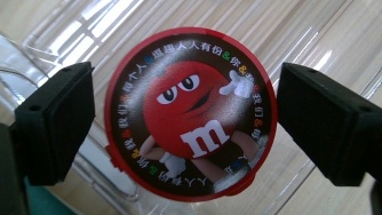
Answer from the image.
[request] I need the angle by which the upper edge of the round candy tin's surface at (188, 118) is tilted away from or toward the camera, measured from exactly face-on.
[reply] Toward by 5 degrees.
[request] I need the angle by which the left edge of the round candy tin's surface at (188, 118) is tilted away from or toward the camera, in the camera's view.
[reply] Toward by 4 degrees.
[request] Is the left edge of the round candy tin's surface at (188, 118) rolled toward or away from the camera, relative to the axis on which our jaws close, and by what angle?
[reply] 0 degrees.
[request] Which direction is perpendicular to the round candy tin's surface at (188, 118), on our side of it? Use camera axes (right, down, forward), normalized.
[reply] x=0.09, y=0.04, z=-1.00
